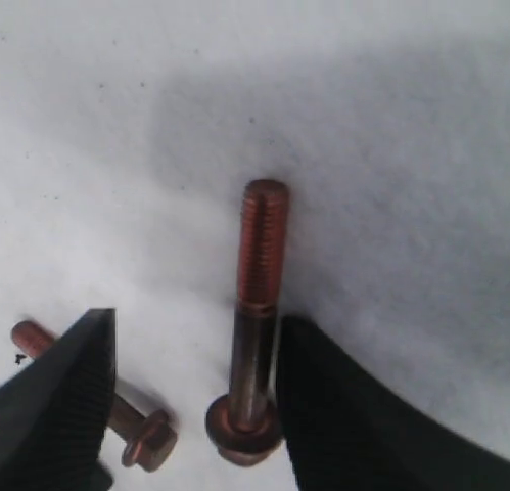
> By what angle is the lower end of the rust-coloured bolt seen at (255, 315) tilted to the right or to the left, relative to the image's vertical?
left by 6°
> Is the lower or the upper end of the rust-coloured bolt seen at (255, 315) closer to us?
upper
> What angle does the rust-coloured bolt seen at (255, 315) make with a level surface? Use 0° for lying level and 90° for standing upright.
3°
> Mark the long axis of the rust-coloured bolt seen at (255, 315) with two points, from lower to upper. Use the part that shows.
(240, 465) and (269, 180)
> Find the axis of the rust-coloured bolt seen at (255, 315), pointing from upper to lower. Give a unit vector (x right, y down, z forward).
x=-0.08, y=0.87, z=0.48
